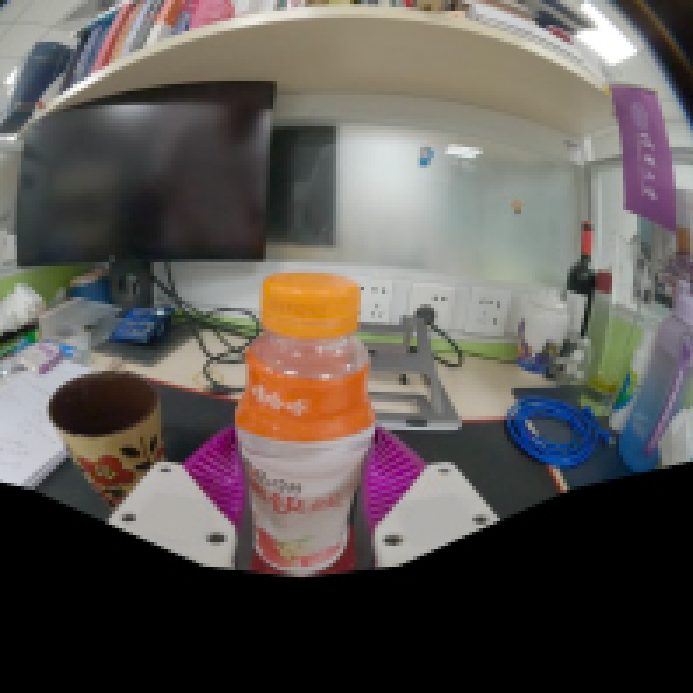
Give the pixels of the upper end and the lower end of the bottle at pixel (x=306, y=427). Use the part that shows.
(x=309, y=274) and (x=302, y=573)

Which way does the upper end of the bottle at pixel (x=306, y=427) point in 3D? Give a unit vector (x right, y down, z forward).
(0.05, -0.96, -0.29)

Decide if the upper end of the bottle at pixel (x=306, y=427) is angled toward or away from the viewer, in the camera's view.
toward the viewer

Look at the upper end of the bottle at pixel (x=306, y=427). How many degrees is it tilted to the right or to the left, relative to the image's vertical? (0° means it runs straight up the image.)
to the right by 1 deg

